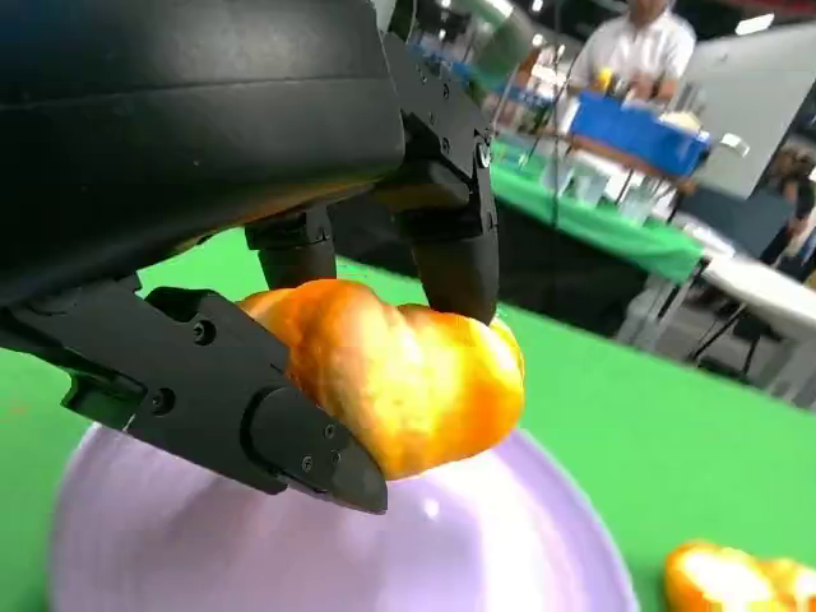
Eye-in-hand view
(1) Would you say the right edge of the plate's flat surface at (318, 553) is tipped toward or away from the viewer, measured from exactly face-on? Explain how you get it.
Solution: Normal (right, down, forward): x=0.33, y=-0.87, z=-0.38
Result: Away from the viewer.
